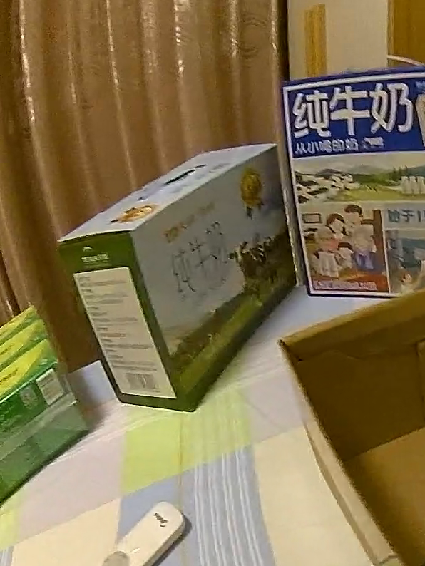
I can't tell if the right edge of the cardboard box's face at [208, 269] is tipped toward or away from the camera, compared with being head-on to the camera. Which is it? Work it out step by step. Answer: Normal (right, down, forward): x=0.78, y=0.00, z=-0.62
Result: Away from the camera.
